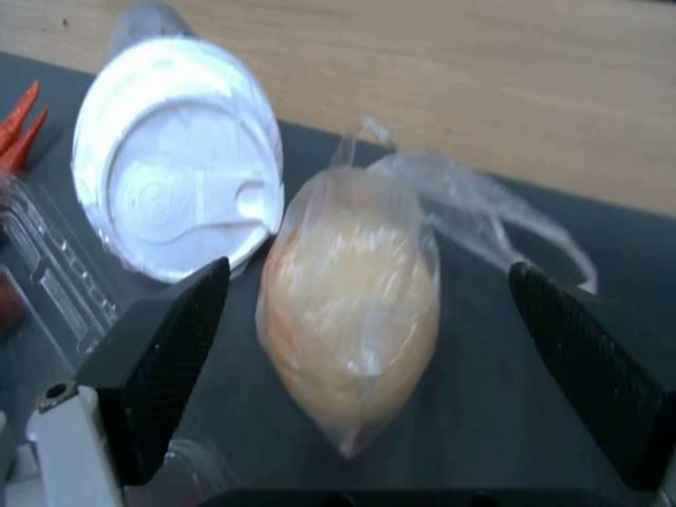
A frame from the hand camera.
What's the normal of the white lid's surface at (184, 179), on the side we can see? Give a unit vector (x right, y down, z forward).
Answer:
(0.42, 0.56, -0.72)
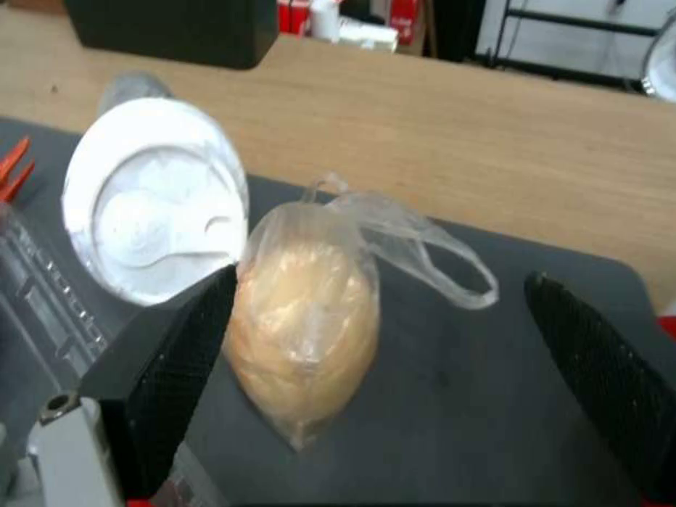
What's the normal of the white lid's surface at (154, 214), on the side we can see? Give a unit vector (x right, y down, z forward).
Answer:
(0.45, 0.44, -0.78)
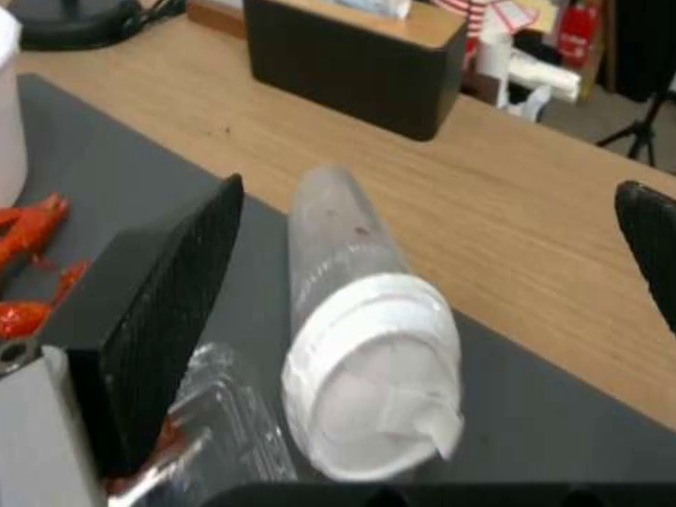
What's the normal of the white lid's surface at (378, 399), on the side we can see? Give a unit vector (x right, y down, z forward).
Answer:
(0.14, 0.49, -0.86)
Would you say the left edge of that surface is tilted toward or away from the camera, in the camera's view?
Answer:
toward
